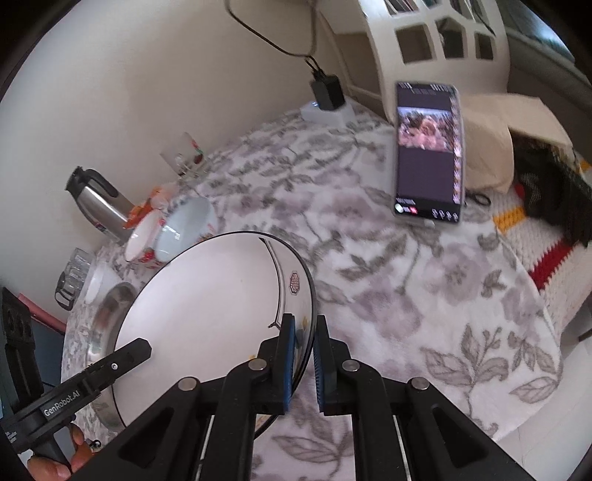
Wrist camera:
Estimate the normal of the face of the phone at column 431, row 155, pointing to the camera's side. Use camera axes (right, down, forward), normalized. [-0.53, 0.10, -0.84]
